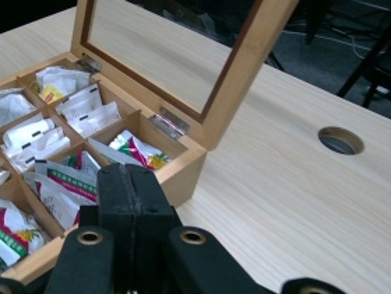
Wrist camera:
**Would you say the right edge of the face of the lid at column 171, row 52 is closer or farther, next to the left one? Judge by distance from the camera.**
Closer

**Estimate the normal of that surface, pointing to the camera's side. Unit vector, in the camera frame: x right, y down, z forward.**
(-0.54, 0.21, -0.81)

